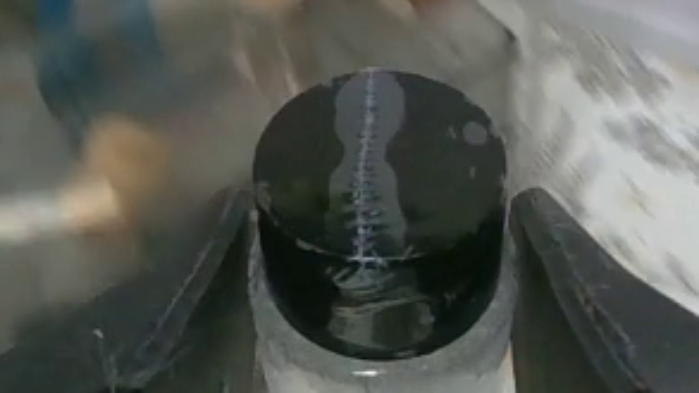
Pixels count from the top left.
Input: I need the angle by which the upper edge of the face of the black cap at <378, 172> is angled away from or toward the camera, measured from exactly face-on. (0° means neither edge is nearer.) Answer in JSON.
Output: {"direction": "away", "degrees": 36}
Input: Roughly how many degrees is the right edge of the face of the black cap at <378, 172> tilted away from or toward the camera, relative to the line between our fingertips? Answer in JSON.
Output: {"direction": "toward", "degrees": 1}
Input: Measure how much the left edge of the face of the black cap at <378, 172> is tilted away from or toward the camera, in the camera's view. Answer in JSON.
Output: {"direction": "away", "degrees": 2}
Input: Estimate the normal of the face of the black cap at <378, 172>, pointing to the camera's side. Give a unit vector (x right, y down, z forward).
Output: [-0.05, -0.57, -0.82]
